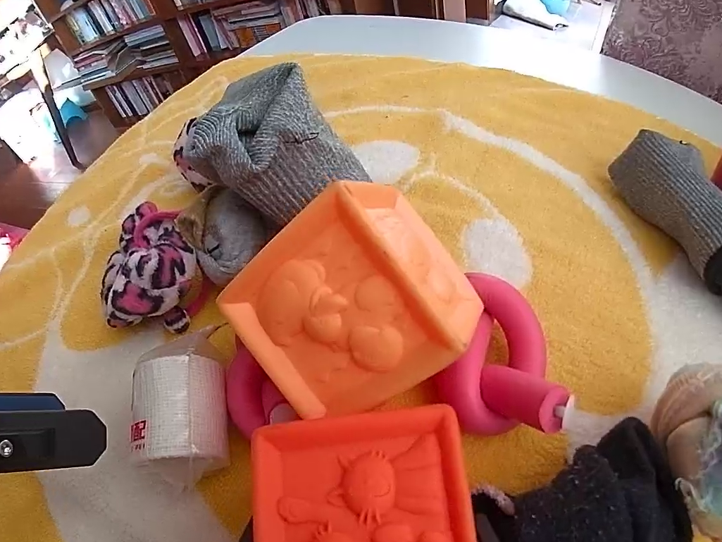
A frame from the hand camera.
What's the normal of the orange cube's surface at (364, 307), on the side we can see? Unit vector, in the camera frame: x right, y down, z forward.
[-0.35, 0.09, -0.93]

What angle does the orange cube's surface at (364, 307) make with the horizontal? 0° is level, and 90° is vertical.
47°

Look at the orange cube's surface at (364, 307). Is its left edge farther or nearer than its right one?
farther

